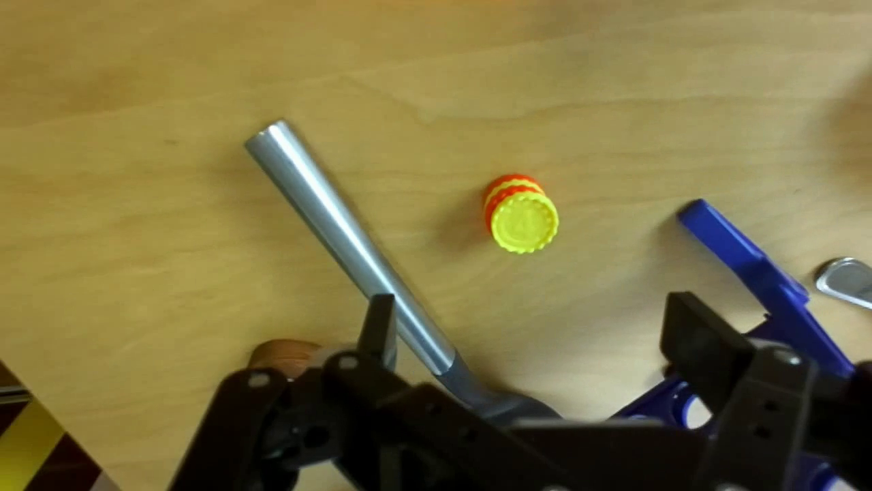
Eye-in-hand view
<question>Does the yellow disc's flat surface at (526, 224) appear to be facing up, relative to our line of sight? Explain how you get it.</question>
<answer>Normal (right, down, forward): [-0.05, 0.51, -0.86]
Result: no</answer>
